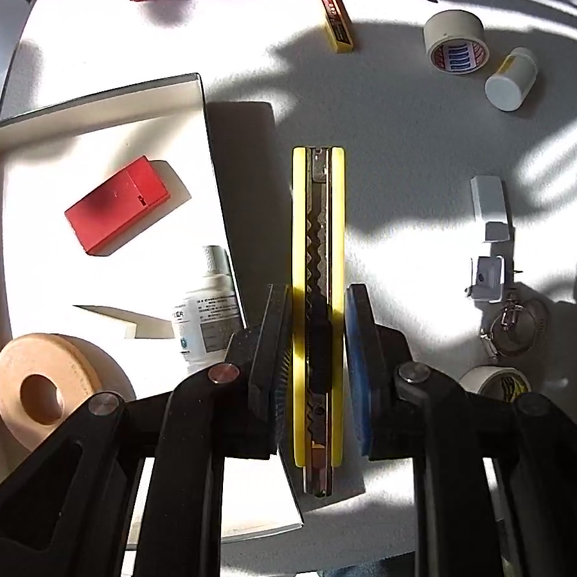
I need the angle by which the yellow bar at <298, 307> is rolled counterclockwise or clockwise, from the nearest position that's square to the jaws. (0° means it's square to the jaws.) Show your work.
Ends: upper <300, 147>; lower <299, 466>
Axis, lower to upper (right, down, forward): [0.01, -1.00, -0.06]
Fingers: [0.05, -0.48, 0.88]
Result: 0 degrees
